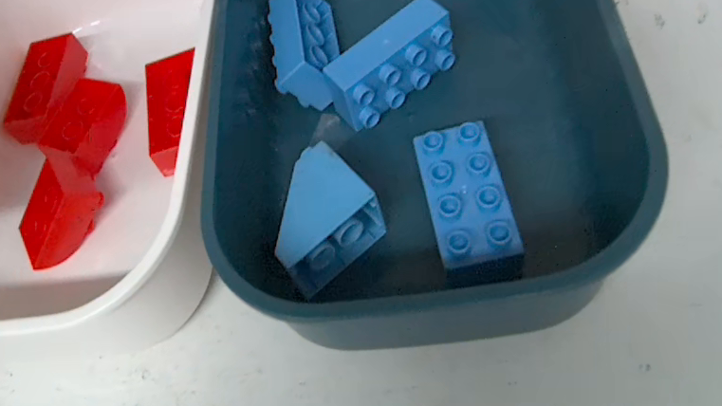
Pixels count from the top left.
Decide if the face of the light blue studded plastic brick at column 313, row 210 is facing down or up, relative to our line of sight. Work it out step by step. Normal (right, down, forward): (-0.20, -0.50, -0.85)
Result: Up.
